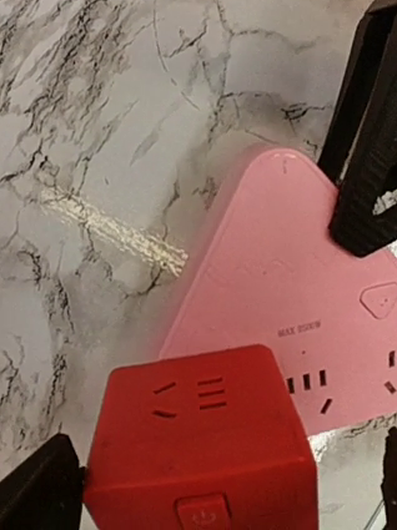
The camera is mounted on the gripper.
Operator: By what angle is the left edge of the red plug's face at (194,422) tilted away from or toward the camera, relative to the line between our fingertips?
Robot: away by 7 degrees
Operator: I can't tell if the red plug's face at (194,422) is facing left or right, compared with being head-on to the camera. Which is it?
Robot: left
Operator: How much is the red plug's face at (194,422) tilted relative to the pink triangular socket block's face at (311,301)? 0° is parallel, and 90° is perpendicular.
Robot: 88 degrees
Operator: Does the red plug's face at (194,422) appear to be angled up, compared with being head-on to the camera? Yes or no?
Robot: yes
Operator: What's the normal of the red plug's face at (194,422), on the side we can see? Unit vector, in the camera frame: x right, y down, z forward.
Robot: x=-0.17, y=-0.93, z=-0.33
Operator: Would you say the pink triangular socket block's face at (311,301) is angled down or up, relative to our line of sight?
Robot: down
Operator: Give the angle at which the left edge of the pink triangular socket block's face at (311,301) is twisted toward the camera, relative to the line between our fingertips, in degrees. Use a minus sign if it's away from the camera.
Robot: 5
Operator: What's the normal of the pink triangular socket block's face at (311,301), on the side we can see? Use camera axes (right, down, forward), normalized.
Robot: x=0.02, y=0.30, z=-0.95
